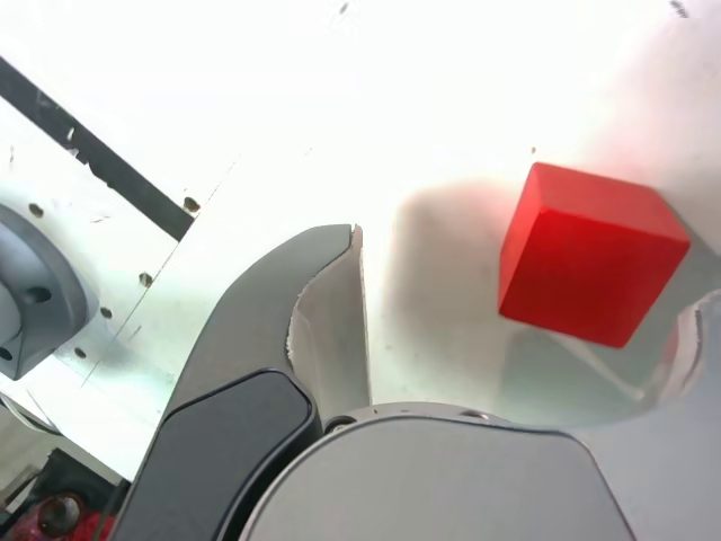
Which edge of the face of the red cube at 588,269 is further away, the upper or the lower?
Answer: Lower
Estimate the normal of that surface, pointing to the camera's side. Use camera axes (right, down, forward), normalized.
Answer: (-0.26, 0.51, -0.82)
